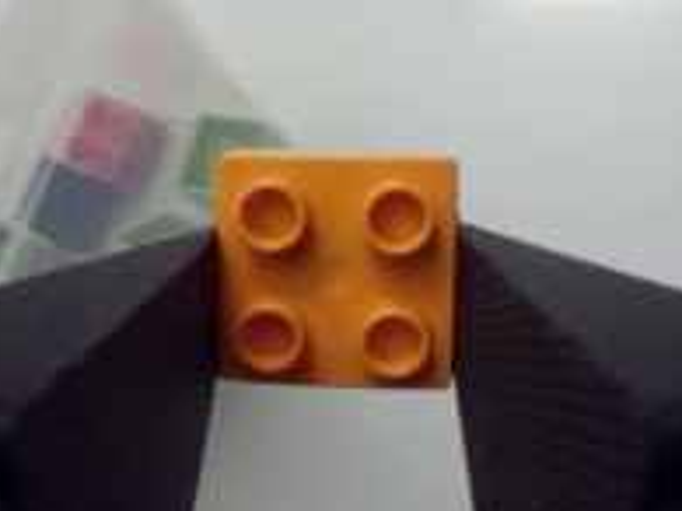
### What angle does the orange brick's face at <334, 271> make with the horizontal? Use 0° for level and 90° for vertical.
26°

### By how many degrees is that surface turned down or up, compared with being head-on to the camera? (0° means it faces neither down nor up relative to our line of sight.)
Down by 8°

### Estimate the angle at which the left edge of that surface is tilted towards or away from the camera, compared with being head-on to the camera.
Away by 2°

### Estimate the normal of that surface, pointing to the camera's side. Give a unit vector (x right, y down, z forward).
[-0.02, 0.12, -0.99]

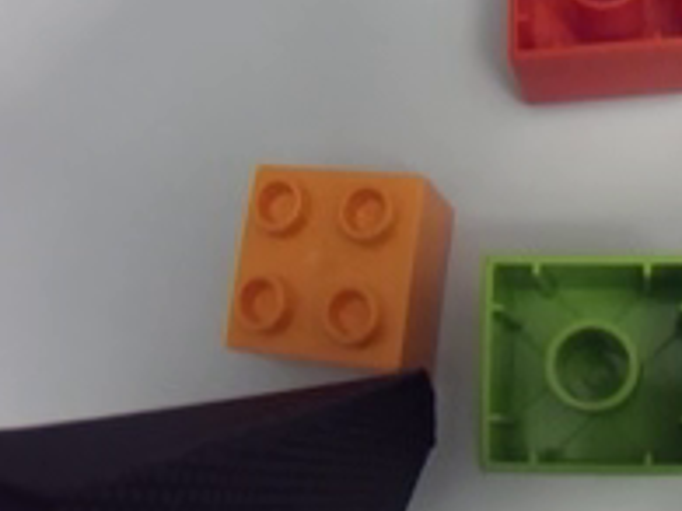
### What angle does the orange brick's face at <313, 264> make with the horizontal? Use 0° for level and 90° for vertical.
1°

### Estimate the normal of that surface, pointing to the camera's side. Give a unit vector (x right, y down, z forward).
[-0.38, -0.22, -0.90]

